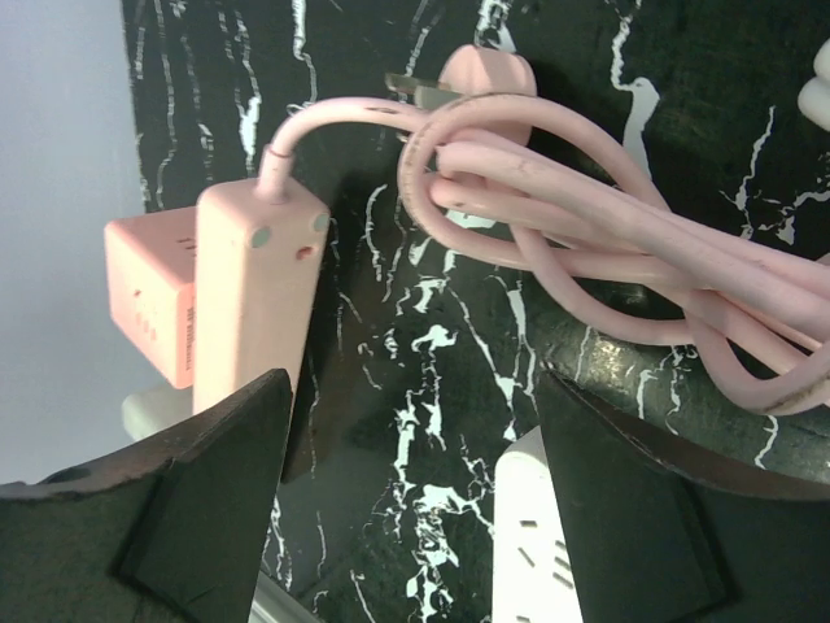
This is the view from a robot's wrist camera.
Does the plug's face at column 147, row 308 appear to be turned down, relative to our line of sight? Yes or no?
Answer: yes
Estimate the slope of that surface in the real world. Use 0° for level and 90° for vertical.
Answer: 2°
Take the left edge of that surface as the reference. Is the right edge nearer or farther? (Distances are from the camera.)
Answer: nearer
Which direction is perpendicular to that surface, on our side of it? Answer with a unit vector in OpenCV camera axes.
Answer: x=-0.58, y=0.30, z=-0.76
